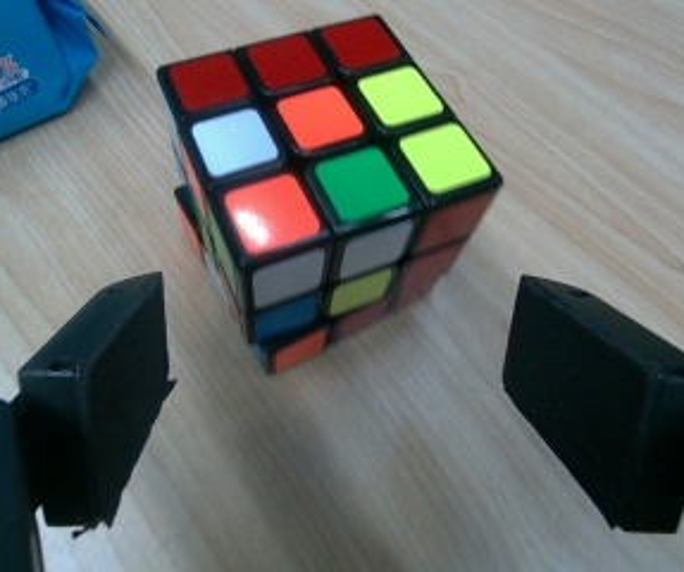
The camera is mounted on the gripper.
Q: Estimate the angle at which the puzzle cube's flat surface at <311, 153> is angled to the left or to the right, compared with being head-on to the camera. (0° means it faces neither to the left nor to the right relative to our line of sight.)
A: 7 degrees right
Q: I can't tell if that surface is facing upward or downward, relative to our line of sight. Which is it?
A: up
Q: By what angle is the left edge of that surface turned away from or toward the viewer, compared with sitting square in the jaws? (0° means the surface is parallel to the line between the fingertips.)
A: 2 degrees toward
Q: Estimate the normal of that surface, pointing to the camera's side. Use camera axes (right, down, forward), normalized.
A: x=0.15, y=-0.42, z=-0.90
